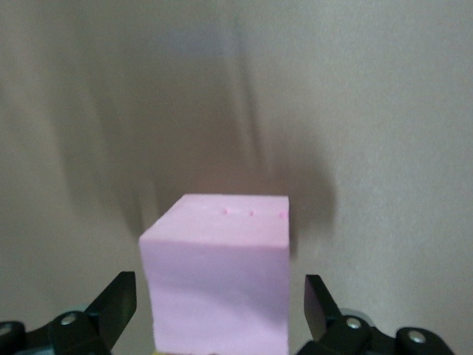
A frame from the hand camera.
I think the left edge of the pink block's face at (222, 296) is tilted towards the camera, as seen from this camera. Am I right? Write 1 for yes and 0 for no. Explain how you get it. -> Normal (right, down, forward): (-0.13, 0.26, -0.96)
Result: 0
